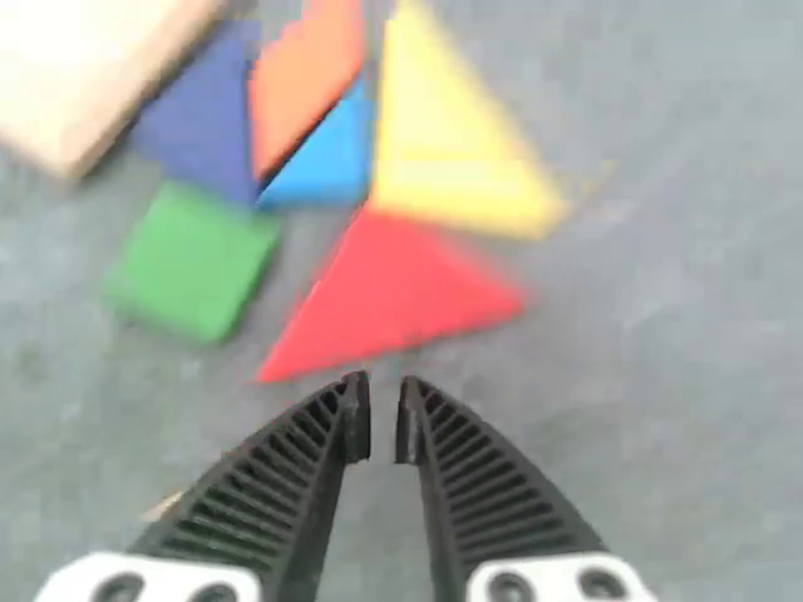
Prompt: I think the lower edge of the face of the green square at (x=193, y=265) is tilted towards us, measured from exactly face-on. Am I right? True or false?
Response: True

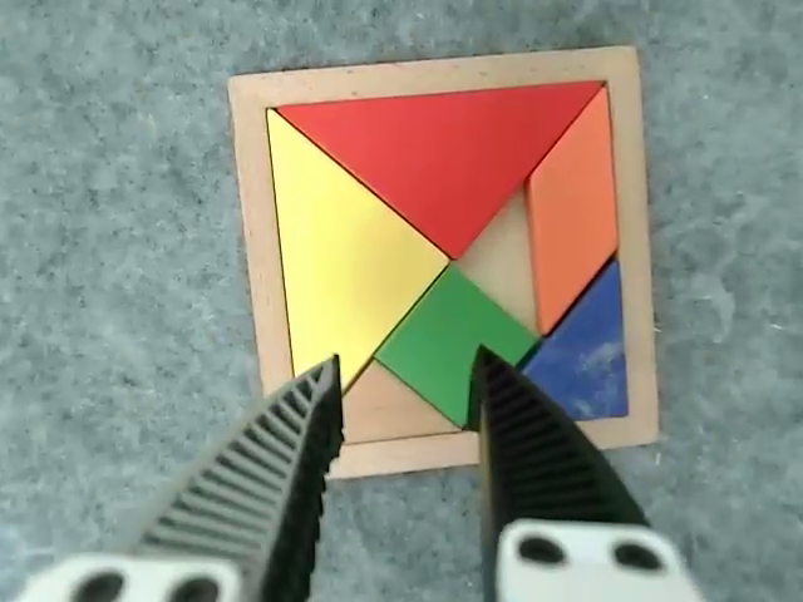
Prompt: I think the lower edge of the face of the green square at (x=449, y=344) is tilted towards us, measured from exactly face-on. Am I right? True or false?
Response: False

